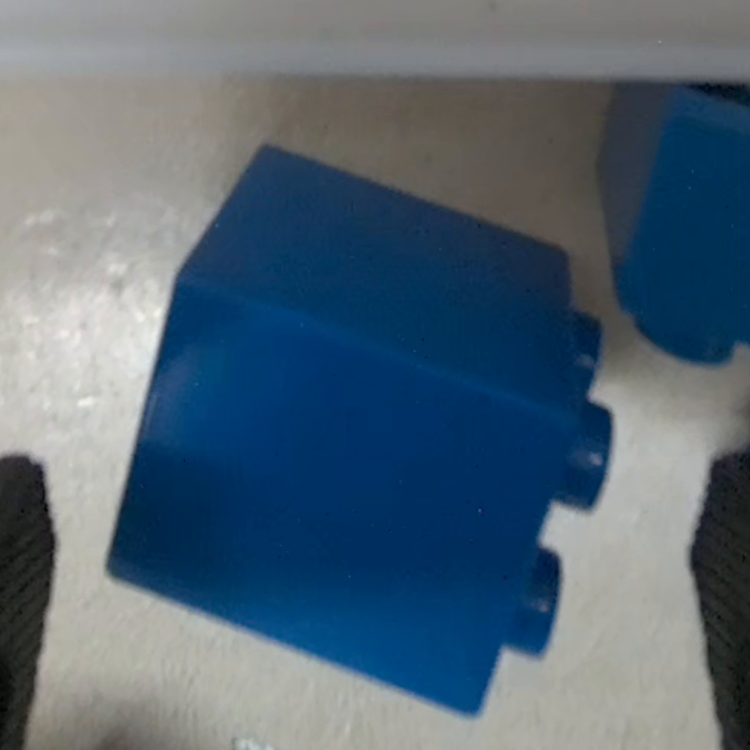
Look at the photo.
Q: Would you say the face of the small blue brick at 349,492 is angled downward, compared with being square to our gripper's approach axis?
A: no
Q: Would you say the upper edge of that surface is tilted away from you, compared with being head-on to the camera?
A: no
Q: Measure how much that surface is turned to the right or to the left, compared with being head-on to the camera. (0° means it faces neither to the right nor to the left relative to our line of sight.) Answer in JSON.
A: {"direction": "left", "degrees": 12}
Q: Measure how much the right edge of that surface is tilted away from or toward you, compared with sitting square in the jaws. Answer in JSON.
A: {"direction": "toward", "degrees": 9}
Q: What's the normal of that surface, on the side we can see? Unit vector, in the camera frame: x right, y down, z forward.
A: (-0.15, 0.47, -0.87)
